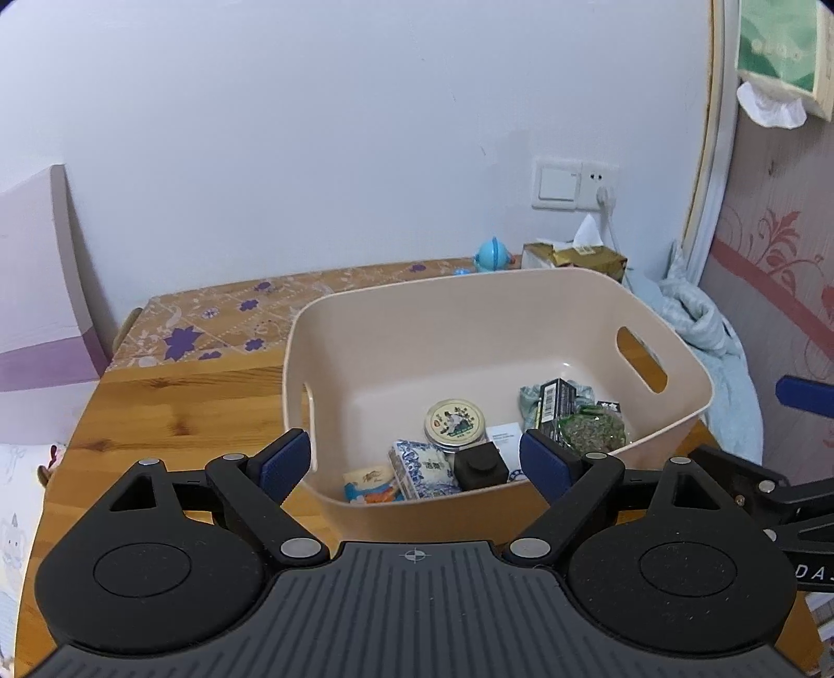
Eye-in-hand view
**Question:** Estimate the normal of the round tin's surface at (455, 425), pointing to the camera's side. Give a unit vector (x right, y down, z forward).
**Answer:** [-0.05, -0.77, -0.64]

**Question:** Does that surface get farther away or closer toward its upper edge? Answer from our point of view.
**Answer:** Farther away.

